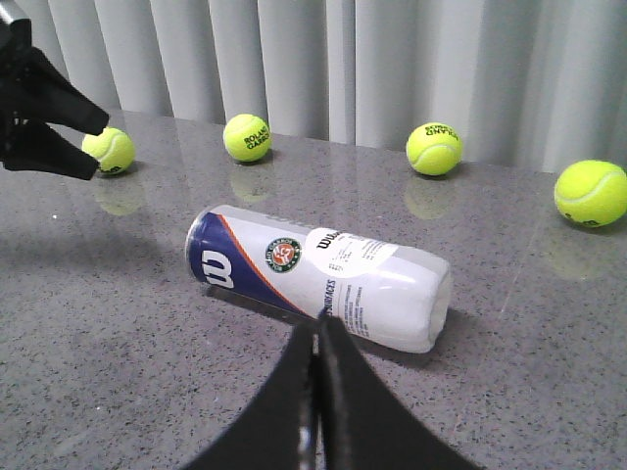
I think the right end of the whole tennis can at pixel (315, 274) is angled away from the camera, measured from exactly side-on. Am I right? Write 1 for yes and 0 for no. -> 0
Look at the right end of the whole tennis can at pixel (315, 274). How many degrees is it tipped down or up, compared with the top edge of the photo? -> 16 deg down
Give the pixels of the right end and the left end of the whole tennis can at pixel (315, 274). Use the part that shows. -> (446, 313) and (187, 237)
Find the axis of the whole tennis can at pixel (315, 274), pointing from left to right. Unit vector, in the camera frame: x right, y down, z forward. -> (0.88, 0.22, -0.42)
